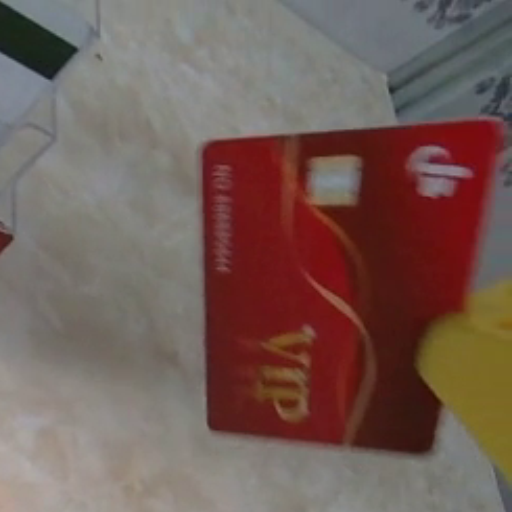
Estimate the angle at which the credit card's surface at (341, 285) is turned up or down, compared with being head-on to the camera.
down by 26 deg
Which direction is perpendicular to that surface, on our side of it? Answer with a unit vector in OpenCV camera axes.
(-0.16, 0.41, -0.90)
